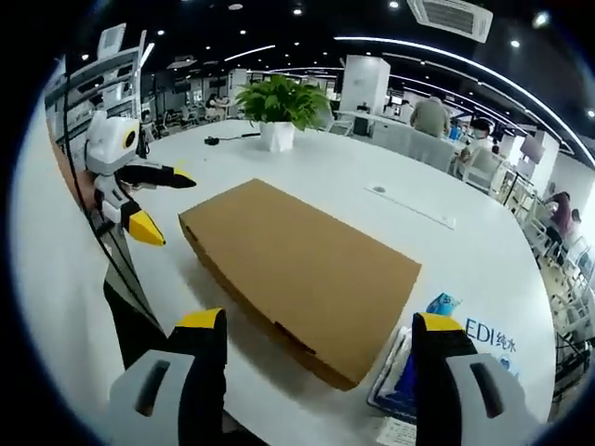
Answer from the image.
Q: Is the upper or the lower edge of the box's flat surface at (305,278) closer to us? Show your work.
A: Normal (right, down, forward): (0.05, -0.79, -0.62)
Result: Lower
